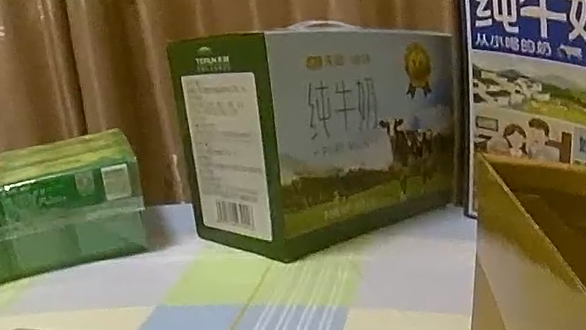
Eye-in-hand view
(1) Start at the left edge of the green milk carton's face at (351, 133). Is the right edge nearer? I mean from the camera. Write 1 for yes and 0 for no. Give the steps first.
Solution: Normal (right, down, forward): (0.71, 0.10, -0.69)
Result: 0
